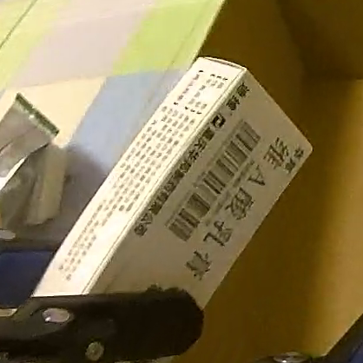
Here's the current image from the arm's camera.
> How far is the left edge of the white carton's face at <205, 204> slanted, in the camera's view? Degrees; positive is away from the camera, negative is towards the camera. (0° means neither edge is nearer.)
-31
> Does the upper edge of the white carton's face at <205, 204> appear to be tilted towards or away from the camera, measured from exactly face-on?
Towards the camera
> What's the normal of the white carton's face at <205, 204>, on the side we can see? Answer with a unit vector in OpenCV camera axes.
(0.47, 0.25, -0.85)
